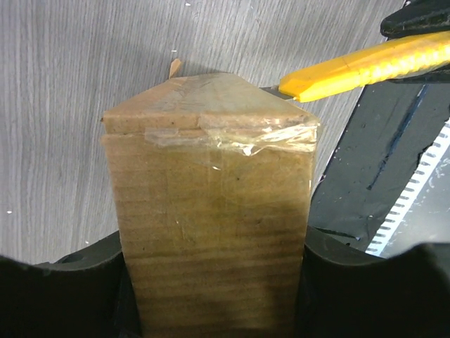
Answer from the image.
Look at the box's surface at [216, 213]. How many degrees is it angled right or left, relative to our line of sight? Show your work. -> Normal (right, down, forward): (0.07, 0.35, -0.94)
Result: right by 3°
